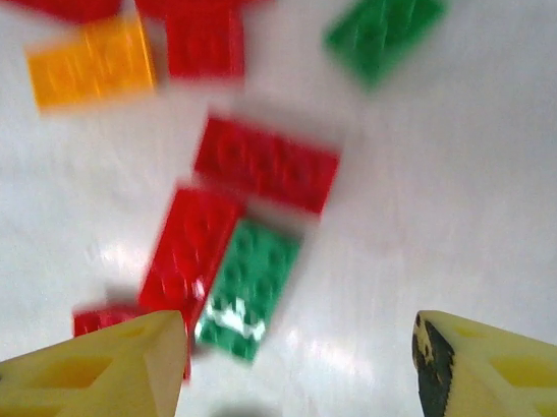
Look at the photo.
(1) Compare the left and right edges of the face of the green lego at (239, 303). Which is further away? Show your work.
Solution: Normal (right, down, forward): x=-0.15, y=0.16, z=-0.98
Result: Left
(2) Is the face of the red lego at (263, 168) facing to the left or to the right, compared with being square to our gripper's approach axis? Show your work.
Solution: Normal (right, down, forward): x=-0.25, y=0.19, z=-0.95
Fingers: x=0.04, y=-0.50, z=0.86
Result: Left
